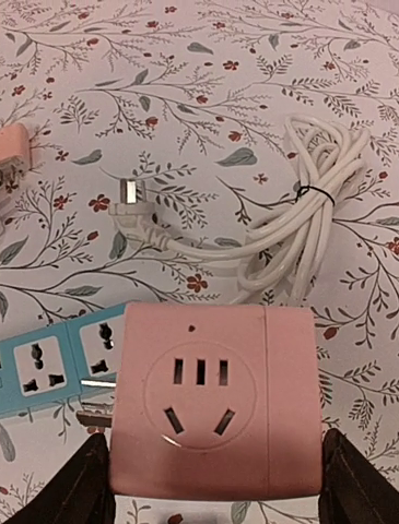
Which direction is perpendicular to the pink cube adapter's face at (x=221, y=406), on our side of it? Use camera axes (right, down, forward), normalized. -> (-0.02, -0.52, -0.86)
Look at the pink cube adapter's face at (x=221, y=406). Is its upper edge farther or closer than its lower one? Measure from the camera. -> Farther.
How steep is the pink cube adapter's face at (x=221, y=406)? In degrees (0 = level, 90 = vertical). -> 10 degrees.
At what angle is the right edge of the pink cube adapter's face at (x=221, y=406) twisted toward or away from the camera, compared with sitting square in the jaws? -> 1 degree away.
